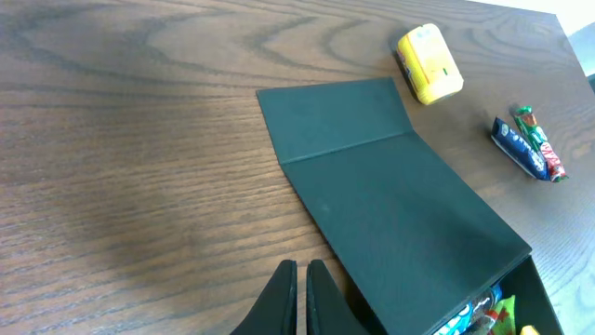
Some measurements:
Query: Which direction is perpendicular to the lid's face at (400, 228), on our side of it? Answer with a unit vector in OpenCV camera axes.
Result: x=0.23, y=-0.68, z=-0.70
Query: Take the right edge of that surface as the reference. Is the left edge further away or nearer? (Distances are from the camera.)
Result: nearer
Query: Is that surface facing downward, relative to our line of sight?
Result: no
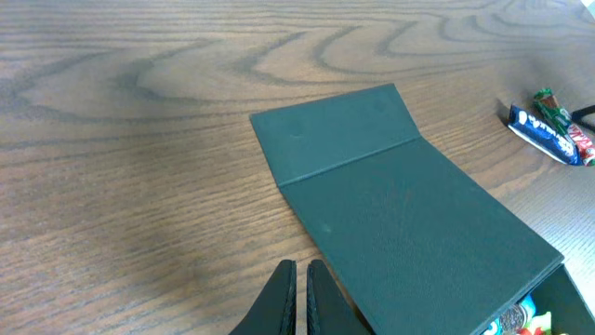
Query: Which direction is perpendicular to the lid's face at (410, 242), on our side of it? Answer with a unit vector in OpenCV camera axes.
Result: x=0.10, y=-0.71, z=-0.70
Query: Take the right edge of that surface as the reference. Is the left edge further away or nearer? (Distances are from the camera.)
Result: nearer
